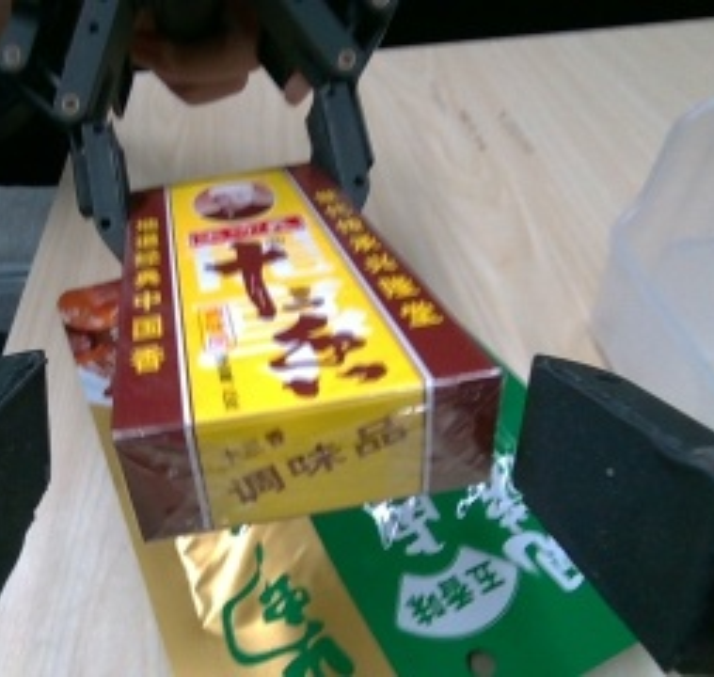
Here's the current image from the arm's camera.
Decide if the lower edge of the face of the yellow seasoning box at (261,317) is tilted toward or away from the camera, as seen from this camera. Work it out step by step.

Normal (right, down, forward): [0.01, -0.81, -0.59]
Result: toward the camera

